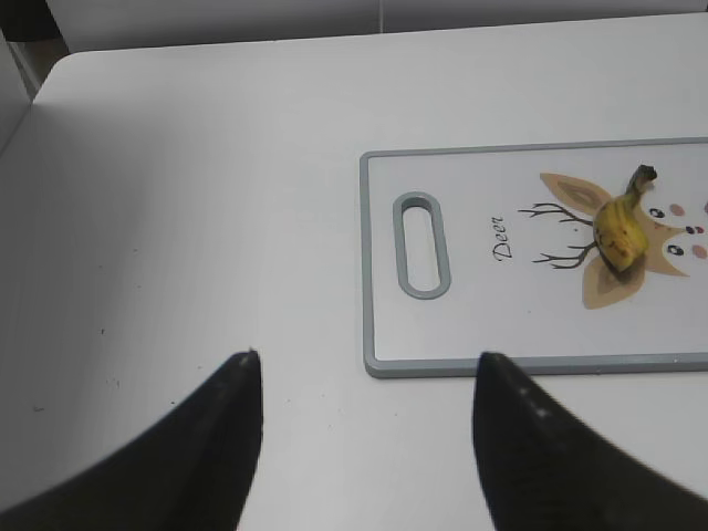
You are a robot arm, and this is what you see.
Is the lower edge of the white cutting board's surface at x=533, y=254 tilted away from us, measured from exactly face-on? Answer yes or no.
No.
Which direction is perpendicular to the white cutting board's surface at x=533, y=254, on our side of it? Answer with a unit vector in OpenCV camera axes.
(-0.06, -0.60, -0.80)
